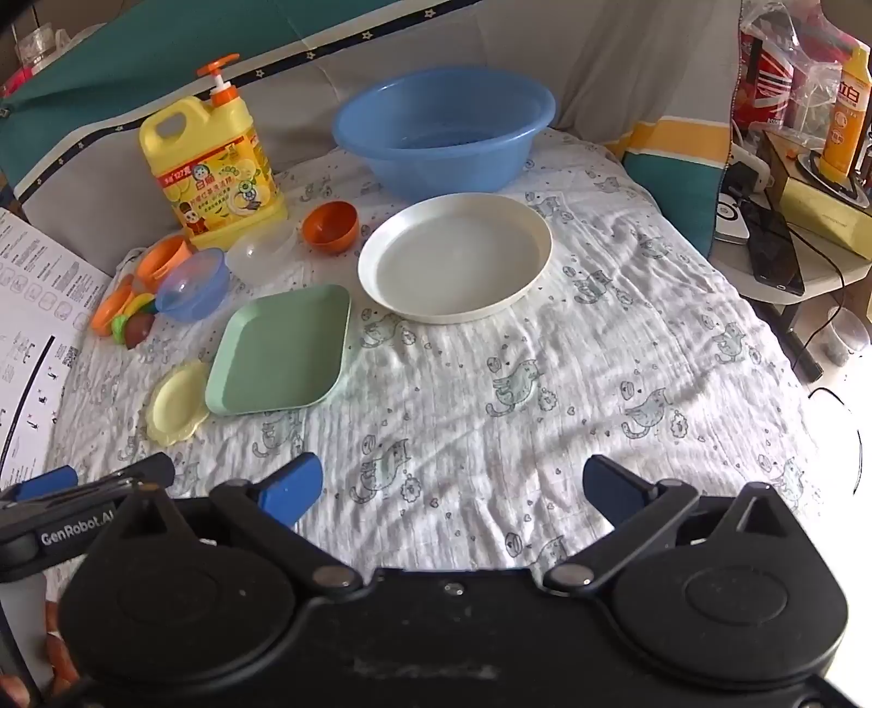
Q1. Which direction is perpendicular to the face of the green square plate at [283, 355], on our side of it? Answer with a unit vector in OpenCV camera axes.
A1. x=-0.18, y=-0.58, z=-0.79

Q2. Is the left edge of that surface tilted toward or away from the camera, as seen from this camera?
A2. away

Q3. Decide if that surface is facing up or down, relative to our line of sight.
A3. up

